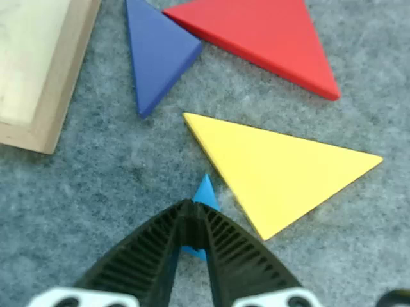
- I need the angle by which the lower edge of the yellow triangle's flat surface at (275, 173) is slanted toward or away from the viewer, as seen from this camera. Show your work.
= Normal (right, down, forward): x=0.02, y=-0.16, z=-0.99
Result: toward the viewer by 6 degrees
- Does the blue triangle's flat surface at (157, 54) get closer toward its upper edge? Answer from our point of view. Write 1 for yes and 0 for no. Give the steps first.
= Normal (right, down, forward): x=0.01, y=-0.14, z=-0.99
Result: 0
